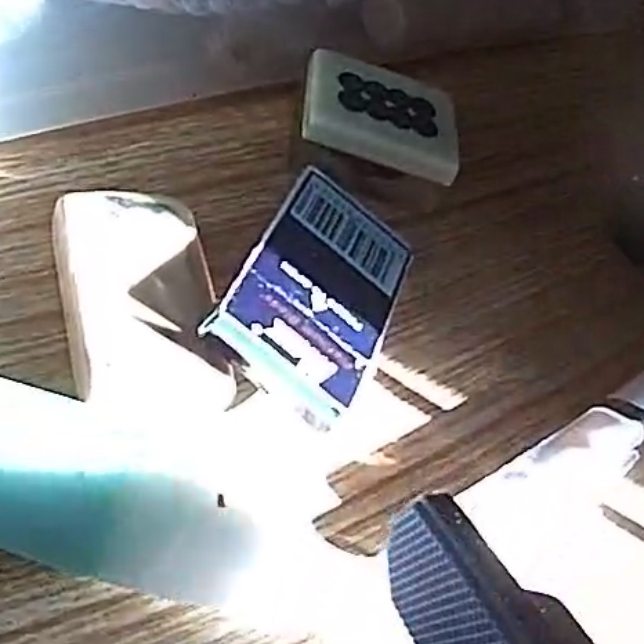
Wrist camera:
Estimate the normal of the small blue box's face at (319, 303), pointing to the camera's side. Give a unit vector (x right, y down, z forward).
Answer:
[0.54, -0.51, -0.67]
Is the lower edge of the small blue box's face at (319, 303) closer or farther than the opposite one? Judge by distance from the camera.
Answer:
closer
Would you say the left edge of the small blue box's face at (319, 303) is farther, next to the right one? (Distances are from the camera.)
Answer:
no
